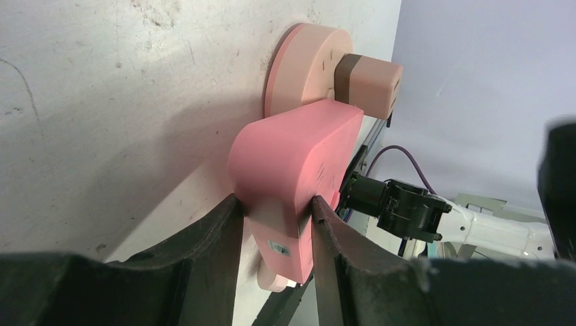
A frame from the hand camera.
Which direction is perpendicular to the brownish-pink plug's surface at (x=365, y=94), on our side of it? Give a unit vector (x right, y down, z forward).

(-0.44, 0.66, -0.62)

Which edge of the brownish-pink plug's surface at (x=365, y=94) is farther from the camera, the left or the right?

Left.

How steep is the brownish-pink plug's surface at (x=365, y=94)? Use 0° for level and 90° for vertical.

87°.

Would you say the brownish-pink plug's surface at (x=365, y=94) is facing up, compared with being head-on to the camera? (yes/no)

No.

